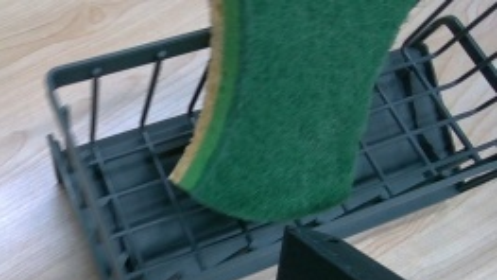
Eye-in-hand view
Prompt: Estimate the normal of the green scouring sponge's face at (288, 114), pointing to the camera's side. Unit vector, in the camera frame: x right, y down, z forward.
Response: (0.52, 0.24, -0.82)

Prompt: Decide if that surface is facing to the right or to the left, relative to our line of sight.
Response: To the right

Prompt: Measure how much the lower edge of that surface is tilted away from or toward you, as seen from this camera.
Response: Away from me by 14°

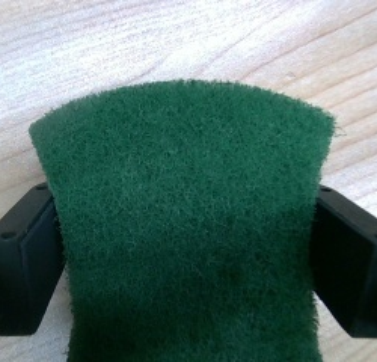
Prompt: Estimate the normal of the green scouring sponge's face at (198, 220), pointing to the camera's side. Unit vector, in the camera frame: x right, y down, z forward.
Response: (0.12, 0.08, -0.99)

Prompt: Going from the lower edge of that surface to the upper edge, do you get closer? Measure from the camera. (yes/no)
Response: Yes

